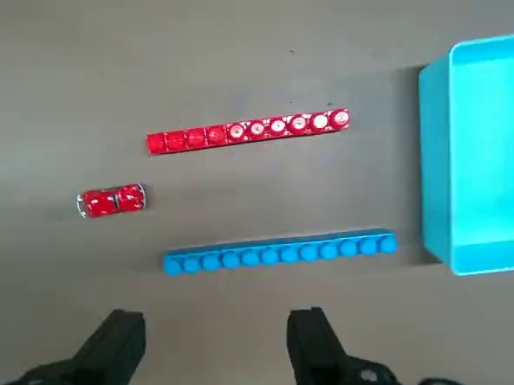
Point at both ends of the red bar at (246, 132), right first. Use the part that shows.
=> (349, 118) and (146, 145)
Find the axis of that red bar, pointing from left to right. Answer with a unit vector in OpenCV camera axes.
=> [0.99, -0.13, 0.02]
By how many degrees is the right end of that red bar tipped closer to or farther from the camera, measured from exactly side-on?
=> 1 deg farther
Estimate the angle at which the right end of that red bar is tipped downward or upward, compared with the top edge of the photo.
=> 8 deg up
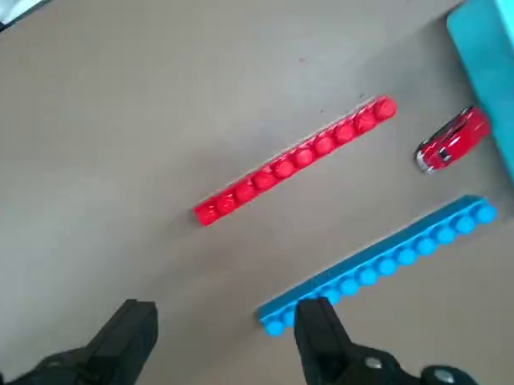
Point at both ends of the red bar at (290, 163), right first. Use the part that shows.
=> (394, 101) and (197, 219)
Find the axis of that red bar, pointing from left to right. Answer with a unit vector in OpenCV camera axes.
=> [0.86, -0.52, -0.02]
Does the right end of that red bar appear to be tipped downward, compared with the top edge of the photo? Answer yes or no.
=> no
